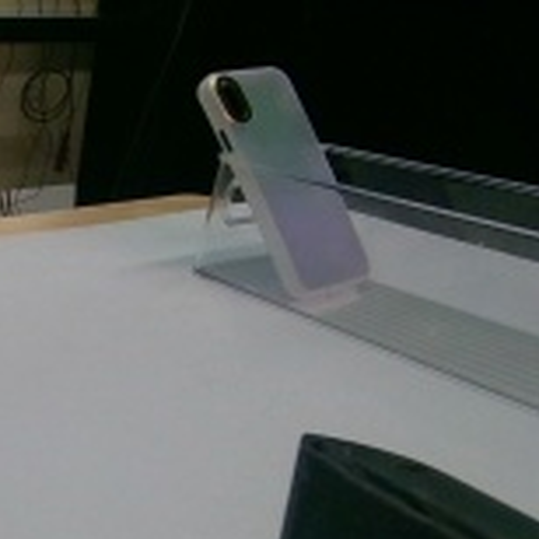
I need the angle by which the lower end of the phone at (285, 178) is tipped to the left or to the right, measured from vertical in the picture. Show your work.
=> Ends: lower (333, 295); upper (236, 60)
Result: Right by 23°.
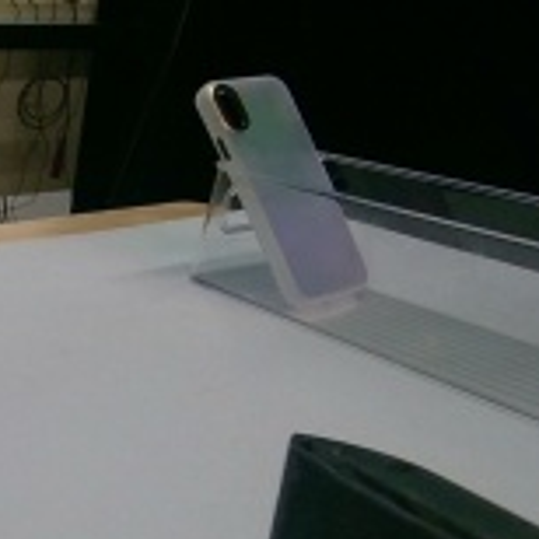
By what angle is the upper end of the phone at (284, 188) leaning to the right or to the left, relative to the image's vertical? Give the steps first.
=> Ends: upper (232, 69); lower (335, 307)
Result: Left by 23°.
